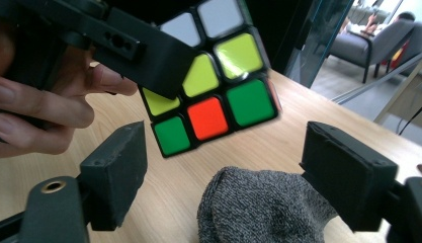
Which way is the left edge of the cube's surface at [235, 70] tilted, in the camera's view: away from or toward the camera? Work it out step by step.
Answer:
Normal (right, down, forward): [-0.27, 0.16, -0.95]
Result: Away from the camera.
